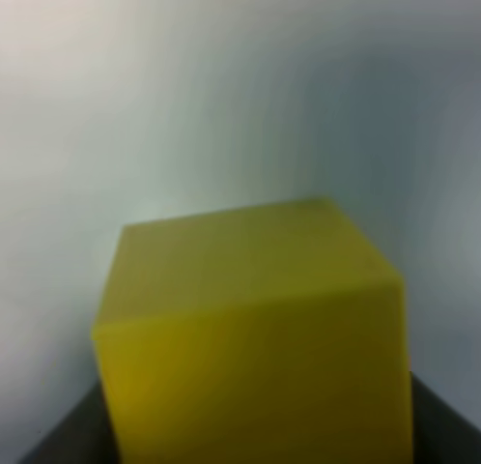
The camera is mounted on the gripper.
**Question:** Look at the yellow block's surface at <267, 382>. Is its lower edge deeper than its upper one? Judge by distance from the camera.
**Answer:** yes

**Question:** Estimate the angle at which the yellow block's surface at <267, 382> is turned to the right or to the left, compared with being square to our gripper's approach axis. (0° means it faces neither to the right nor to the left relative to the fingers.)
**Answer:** to the right by 3 degrees

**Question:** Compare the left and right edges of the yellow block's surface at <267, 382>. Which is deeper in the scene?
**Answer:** the right edge

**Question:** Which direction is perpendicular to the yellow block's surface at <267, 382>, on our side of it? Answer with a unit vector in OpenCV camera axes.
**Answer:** (0.11, 0.29, -0.95)

